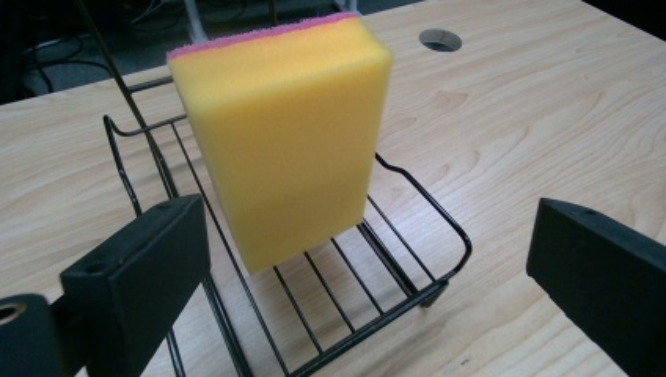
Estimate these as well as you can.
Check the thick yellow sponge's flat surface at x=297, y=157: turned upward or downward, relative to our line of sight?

downward

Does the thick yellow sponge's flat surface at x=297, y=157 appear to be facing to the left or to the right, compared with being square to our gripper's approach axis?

to the right

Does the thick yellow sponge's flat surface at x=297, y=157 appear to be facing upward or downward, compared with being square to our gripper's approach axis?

downward

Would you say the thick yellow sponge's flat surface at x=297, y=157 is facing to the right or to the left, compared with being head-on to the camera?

to the right

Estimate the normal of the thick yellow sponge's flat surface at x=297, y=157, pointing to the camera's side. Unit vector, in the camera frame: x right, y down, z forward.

(0.40, 0.72, -0.57)

